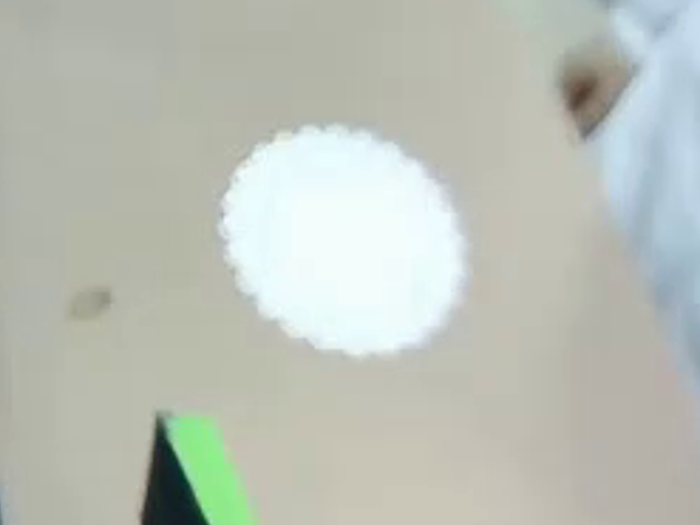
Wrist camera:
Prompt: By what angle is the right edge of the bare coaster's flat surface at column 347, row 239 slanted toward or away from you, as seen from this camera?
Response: 21° away from me

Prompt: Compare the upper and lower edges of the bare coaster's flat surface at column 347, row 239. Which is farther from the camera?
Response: the upper edge

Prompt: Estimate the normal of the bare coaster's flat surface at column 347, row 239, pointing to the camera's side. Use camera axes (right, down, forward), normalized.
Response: [0.31, -0.50, -0.81]

